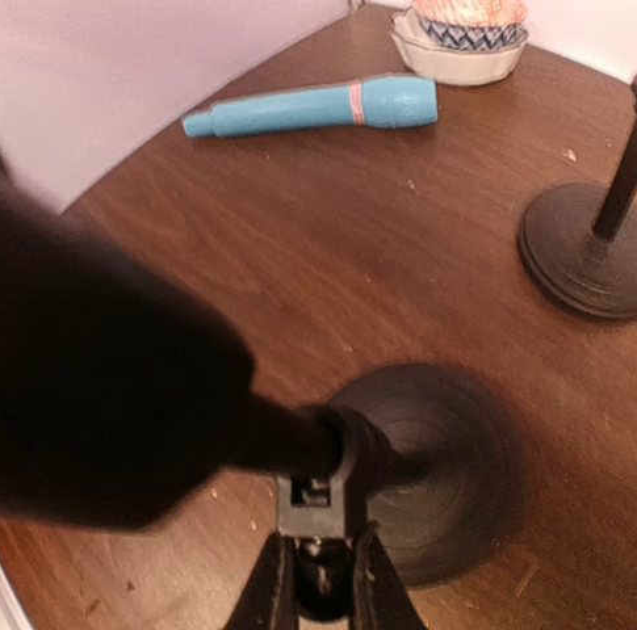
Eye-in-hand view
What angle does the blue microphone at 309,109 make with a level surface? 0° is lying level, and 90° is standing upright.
4 degrees
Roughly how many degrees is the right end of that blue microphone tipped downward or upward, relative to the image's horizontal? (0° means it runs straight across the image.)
7 degrees upward
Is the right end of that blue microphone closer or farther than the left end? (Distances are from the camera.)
closer
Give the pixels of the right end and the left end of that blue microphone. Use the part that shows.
436,99 and 183,129
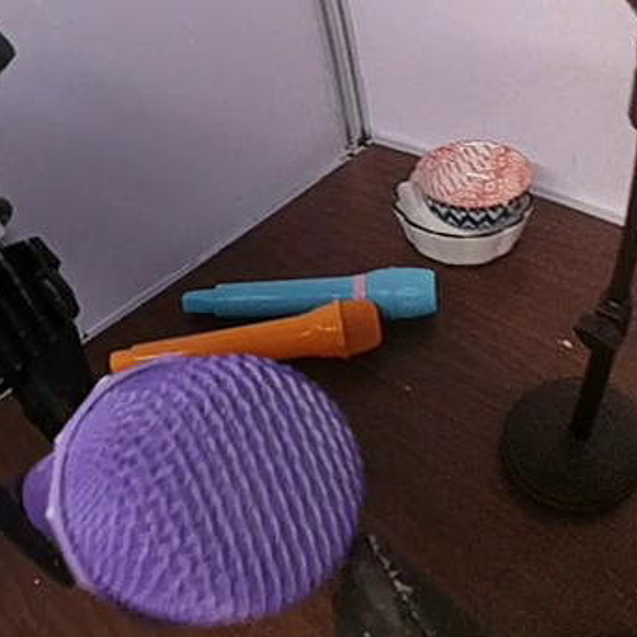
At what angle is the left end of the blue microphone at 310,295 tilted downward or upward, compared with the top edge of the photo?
4 degrees downward
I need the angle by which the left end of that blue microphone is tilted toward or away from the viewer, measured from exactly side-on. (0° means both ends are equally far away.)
16 degrees away from the viewer
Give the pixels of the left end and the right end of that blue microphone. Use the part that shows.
183,304 and 436,284
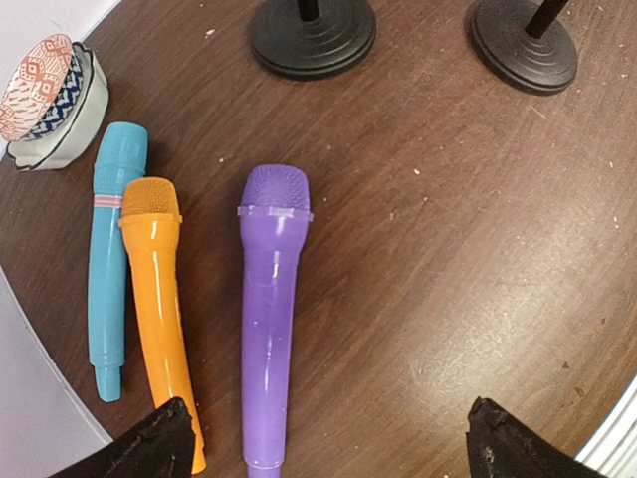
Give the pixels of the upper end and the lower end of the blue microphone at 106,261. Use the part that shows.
125,122 and 111,401
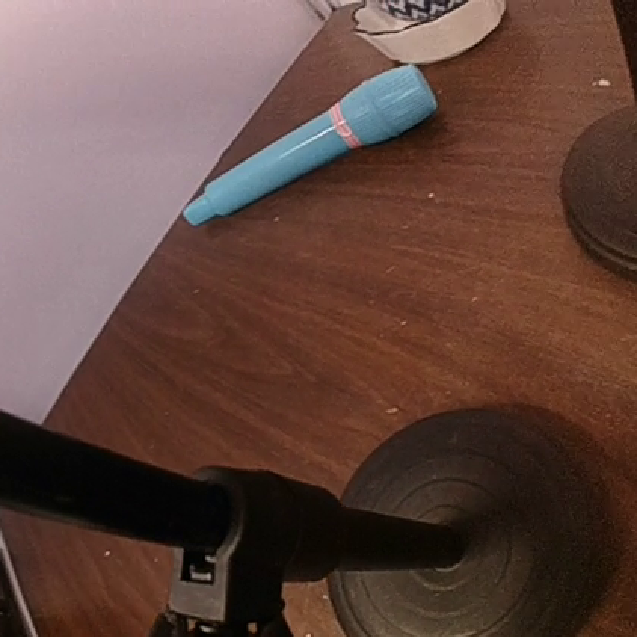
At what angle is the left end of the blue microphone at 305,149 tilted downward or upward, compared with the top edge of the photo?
29 degrees downward
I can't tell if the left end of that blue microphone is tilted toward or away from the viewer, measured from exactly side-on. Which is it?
away from the viewer
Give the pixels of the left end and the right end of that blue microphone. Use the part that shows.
186,220 and 427,83
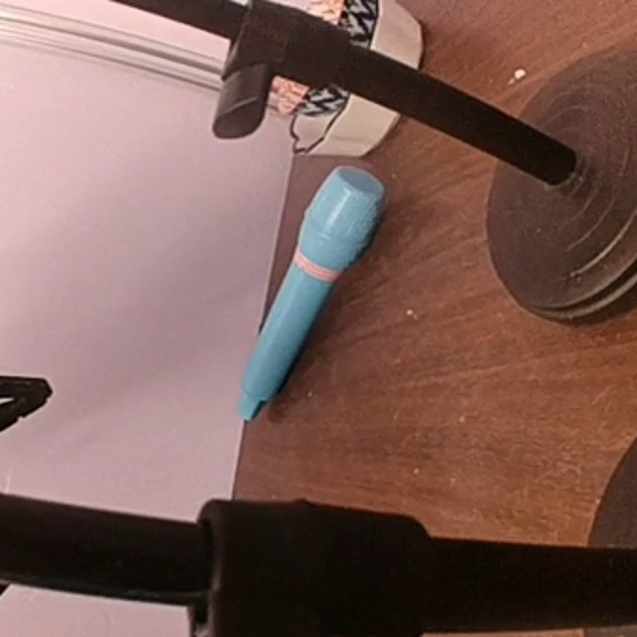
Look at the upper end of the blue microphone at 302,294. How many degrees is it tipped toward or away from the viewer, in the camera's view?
40 degrees toward the viewer
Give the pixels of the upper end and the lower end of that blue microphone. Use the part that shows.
365,171 and 241,418
